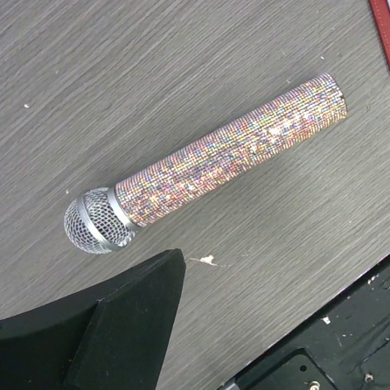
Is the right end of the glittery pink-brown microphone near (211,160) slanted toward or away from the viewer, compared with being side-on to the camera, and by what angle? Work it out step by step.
Ends: right (339,88); left (71,241)
Axis, left to right (right, down, forward): x=0.85, y=-0.51, z=-0.16
Result: 5° toward.

